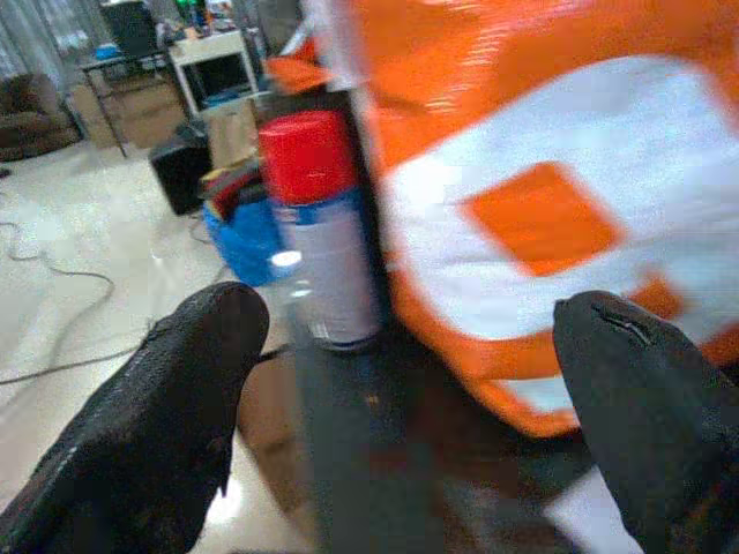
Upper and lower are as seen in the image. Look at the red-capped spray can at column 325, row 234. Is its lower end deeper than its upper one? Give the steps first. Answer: Ends: lower column 352, row 349; upper column 298, row 113
Axis, upper to lower (right, down, forward): x=0.14, y=0.79, z=0.60
Result: Yep
